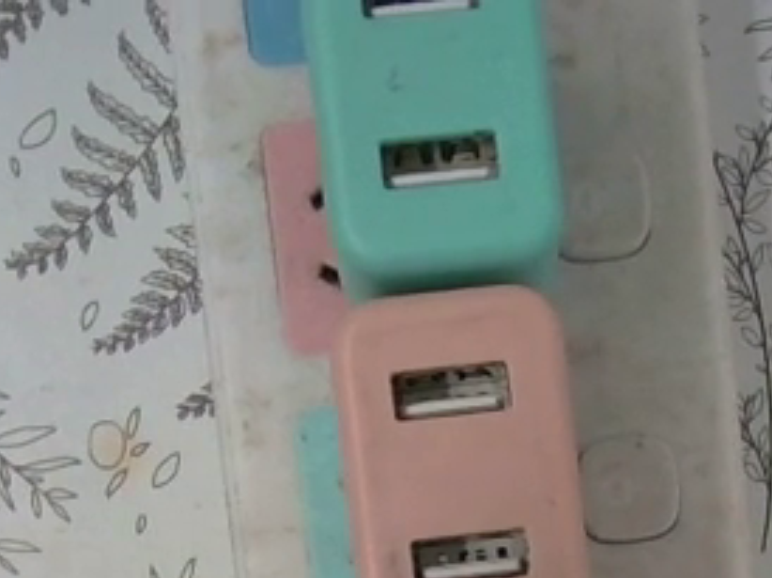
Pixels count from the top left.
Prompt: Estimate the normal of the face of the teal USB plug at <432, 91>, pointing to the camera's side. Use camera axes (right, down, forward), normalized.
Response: [-0.08, -0.24, -0.97]

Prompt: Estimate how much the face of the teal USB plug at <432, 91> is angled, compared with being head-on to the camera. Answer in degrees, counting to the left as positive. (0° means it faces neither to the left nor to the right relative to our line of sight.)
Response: 2

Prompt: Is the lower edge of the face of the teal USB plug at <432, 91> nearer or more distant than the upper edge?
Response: nearer

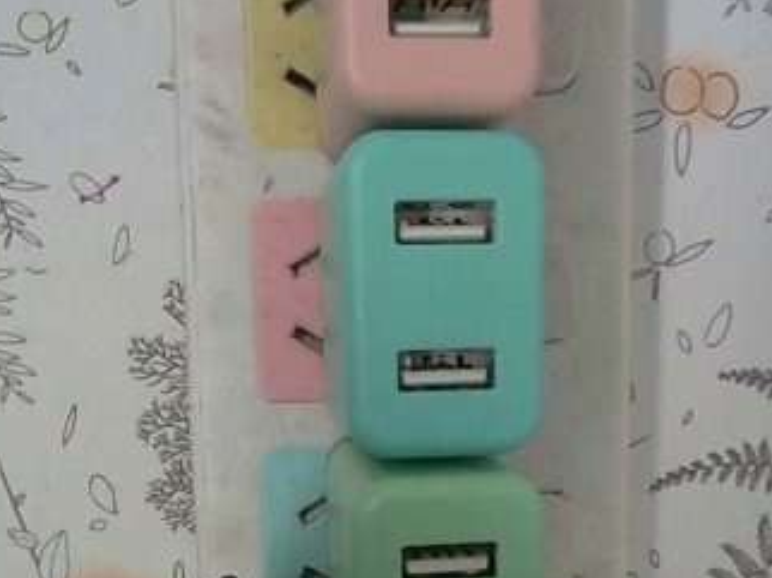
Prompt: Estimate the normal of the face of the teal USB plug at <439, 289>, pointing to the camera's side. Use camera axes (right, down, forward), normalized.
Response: [0.06, -0.02, -1.00]

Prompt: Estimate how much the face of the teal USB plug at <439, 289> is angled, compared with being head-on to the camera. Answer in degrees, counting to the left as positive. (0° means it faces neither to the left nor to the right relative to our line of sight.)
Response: -7

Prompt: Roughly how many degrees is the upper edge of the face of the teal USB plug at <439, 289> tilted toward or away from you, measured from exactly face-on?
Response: away by 1 degree

